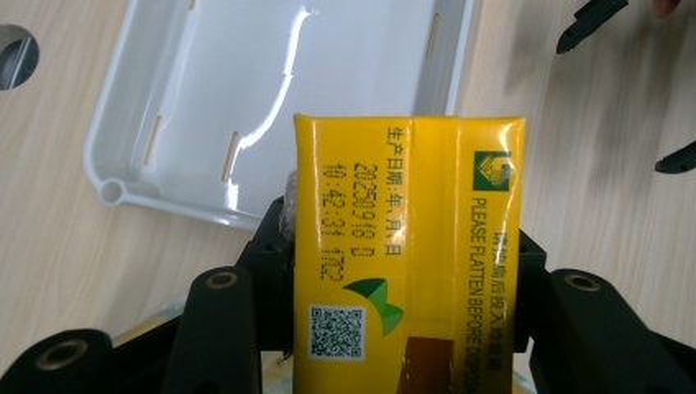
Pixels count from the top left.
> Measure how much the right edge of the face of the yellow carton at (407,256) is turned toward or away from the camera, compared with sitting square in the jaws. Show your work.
Normal (right, down, forward): [0.03, 0.04, -1.00]
Line between the fingertips: [1.00, 0.00, 0.00]
Result: 2 degrees away
